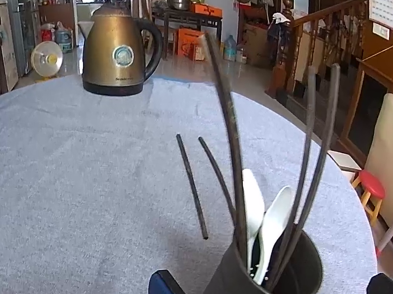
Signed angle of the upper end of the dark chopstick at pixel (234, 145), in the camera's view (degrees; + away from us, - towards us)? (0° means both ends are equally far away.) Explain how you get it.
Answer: Ends: upper (206, 32); lower (240, 261)
Axis, lower to upper (right, down, forward): [-0.16, -0.97, -0.16]
Result: -11
